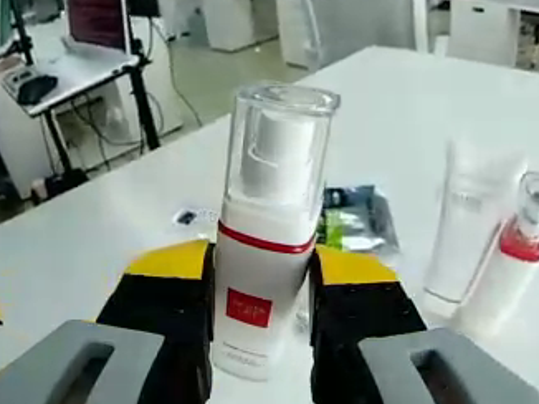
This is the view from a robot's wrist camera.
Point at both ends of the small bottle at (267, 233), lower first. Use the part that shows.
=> (243, 378) and (287, 84)
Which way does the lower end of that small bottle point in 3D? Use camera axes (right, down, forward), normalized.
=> [-0.12, 0.86, 0.50]
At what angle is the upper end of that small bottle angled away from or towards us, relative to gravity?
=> away from us by 8°
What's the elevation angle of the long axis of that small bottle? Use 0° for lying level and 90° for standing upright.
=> 74°
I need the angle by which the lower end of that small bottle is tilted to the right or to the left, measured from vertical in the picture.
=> to the left by 8°
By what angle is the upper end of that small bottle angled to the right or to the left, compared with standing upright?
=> to the right by 14°
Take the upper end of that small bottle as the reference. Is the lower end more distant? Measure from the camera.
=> yes
